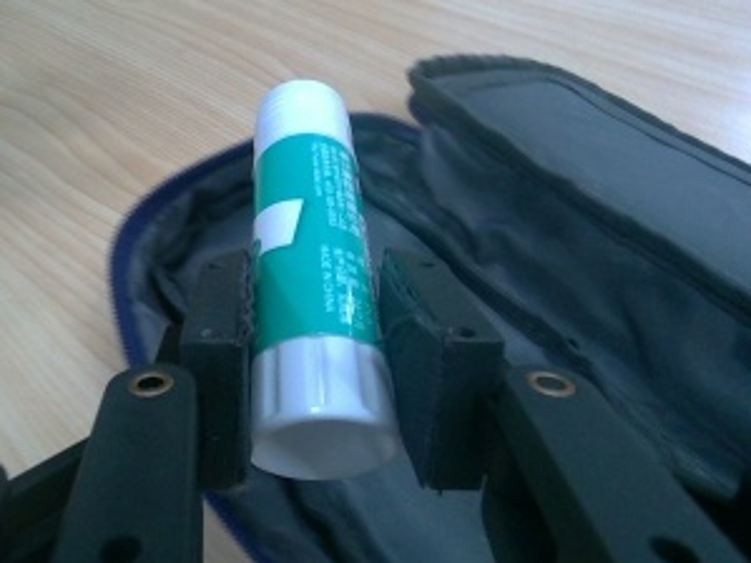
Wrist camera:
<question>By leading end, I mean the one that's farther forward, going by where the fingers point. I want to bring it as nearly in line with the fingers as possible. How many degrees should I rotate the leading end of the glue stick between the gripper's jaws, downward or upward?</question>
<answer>turn it 33° downward</answer>
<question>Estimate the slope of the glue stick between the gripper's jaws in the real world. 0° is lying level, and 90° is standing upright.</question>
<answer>1°</answer>
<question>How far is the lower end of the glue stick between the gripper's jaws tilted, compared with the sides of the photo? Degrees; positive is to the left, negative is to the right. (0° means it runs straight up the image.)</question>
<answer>-5</answer>
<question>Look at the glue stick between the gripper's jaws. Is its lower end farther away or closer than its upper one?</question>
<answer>closer</answer>
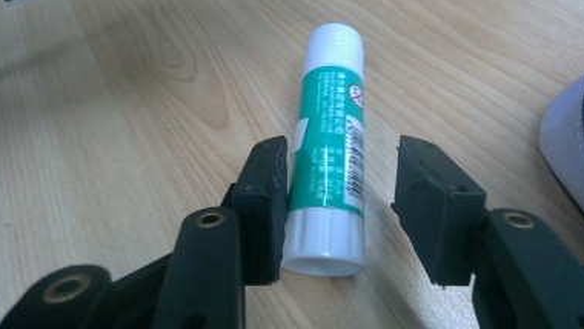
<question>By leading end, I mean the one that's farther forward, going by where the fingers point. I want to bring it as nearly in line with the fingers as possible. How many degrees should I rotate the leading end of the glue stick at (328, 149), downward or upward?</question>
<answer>turn it 40° downward</answer>
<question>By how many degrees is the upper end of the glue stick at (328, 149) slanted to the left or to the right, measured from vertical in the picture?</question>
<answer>3° to the right</answer>
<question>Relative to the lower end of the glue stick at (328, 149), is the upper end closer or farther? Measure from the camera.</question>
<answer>farther</answer>
